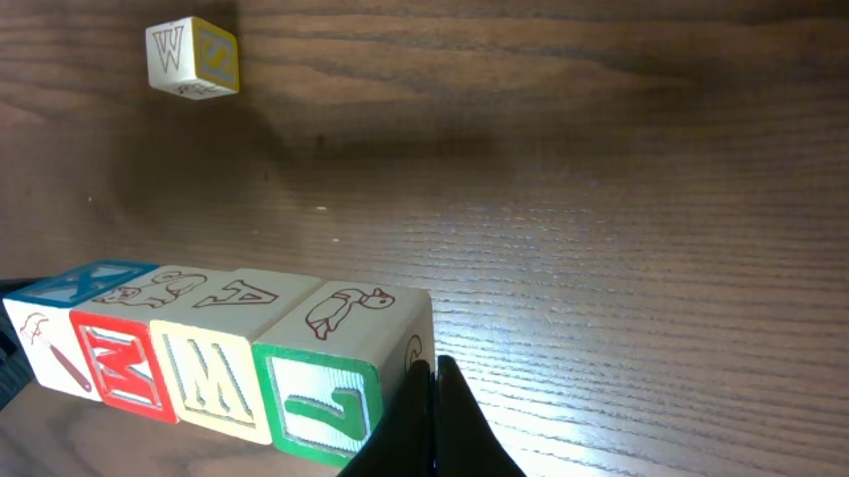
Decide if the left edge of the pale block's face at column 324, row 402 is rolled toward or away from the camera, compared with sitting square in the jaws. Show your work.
Normal (right, down, forward): [-0.31, 0.27, -0.91]
Line between the fingertips: [1.00, 0.01, 0.00]
Result: away
